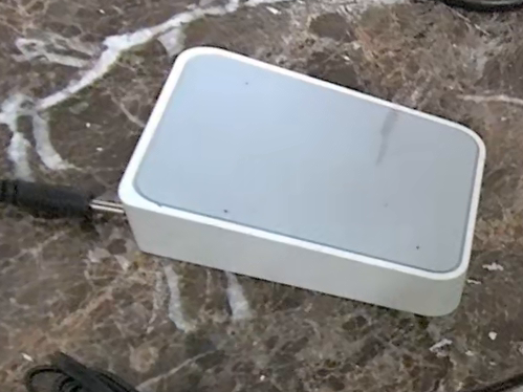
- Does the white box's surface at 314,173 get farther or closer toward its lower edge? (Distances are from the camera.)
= closer
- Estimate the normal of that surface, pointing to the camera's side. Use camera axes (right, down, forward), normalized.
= [-0.05, -0.63, -0.78]
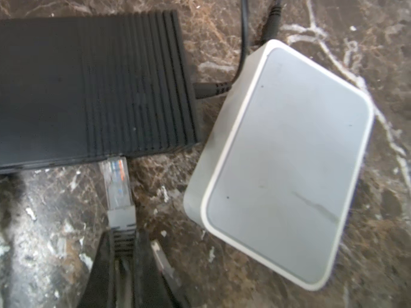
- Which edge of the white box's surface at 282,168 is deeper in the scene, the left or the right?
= right
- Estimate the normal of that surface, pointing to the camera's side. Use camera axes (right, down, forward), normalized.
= [0.45, -0.05, -0.89]
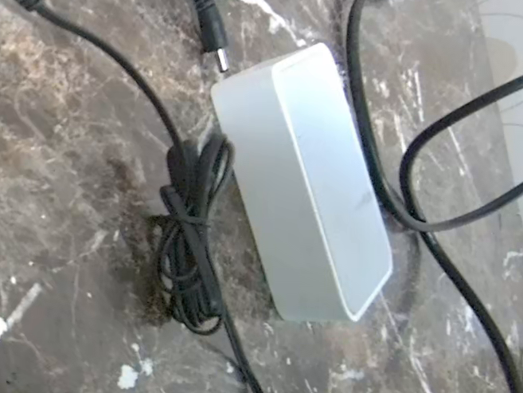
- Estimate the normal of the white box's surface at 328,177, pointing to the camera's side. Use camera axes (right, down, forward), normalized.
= [0.92, -0.15, -0.35]
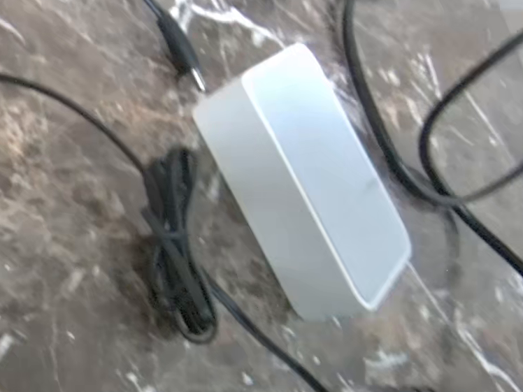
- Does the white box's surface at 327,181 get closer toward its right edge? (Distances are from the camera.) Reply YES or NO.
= NO
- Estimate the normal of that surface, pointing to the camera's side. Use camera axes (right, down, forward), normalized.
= [0.84, -0.33, -0.43]
